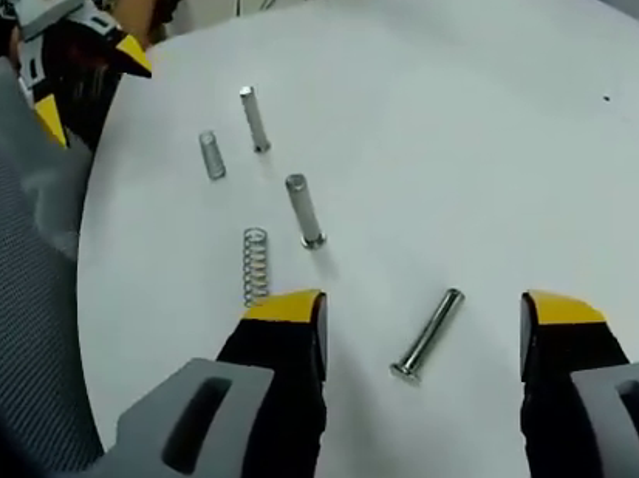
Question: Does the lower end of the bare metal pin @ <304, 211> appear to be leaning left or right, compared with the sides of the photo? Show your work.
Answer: Ends: lower <316, 248>; upper <293, 174>
Result: right

